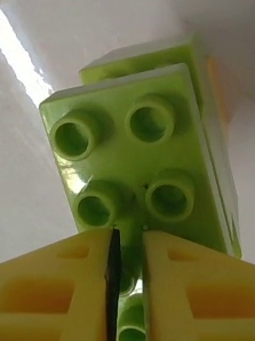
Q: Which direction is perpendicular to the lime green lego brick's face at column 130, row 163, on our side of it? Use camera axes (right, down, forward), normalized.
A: (-0.14, 0.40, -0.90)
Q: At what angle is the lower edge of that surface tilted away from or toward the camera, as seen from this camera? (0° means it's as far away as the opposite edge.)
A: away from the camera by 23°
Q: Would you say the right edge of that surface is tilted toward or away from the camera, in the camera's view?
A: toward the camera
